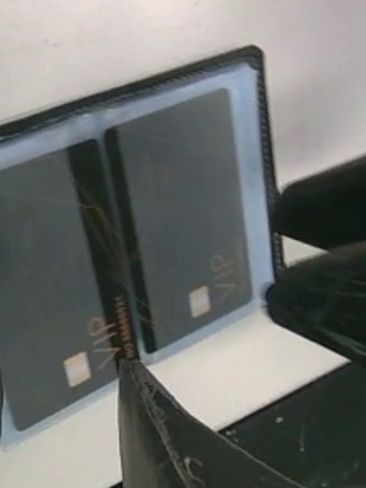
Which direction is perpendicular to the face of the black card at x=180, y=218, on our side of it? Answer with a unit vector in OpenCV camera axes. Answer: [0.64, 0.20, -0.74]
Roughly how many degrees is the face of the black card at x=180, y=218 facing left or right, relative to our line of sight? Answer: 40° right
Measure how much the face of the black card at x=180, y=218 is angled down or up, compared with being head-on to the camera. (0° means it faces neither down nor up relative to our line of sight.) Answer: 13° down
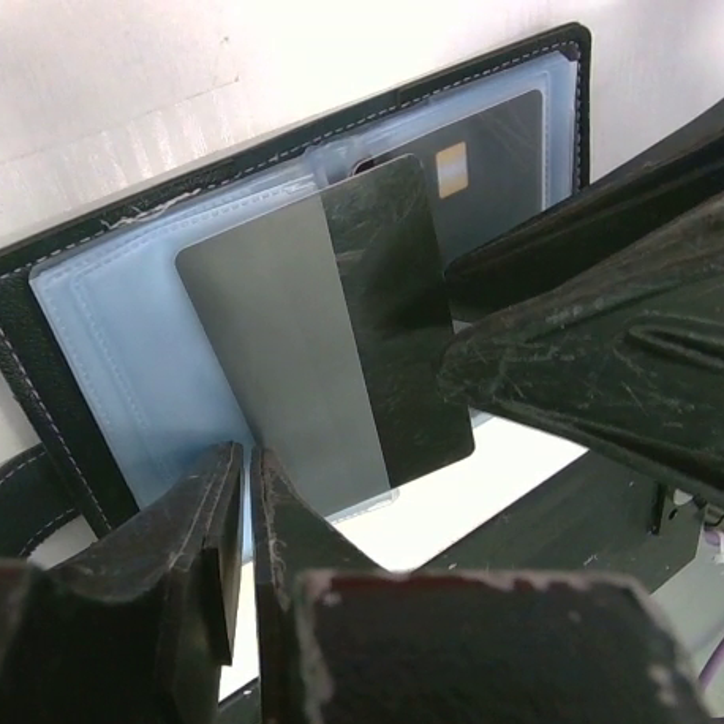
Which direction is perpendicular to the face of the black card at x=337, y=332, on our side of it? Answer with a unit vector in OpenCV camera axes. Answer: [0.41, 0.43, -0.80]
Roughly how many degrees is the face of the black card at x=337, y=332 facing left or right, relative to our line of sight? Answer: 25° right
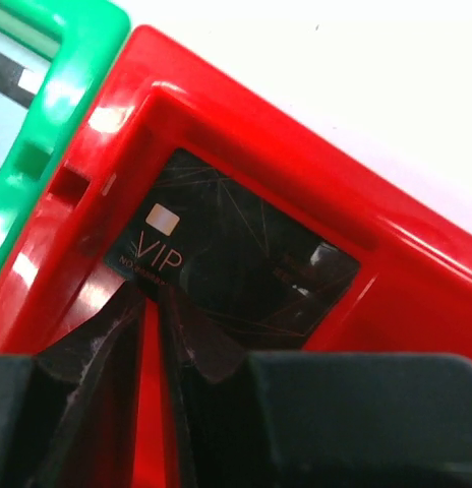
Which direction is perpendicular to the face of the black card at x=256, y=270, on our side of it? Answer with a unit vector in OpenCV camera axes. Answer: [0.15, 0.27, -0.95]
